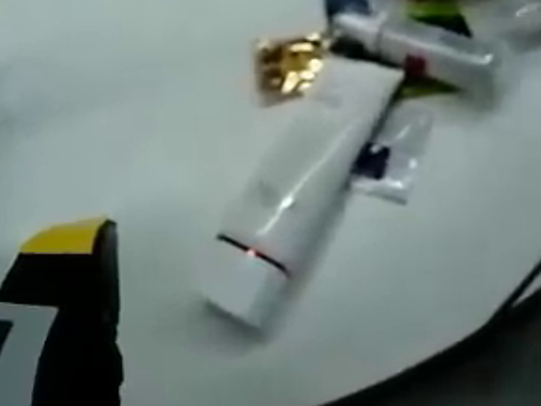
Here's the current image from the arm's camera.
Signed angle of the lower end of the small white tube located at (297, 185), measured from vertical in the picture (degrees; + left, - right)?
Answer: 30
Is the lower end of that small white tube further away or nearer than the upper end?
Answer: nearer
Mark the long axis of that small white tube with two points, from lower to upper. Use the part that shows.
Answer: (221, 311) and (370, 56)
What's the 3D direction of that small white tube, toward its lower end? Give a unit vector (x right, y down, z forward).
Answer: (-0.49, 0.80, -0.36)
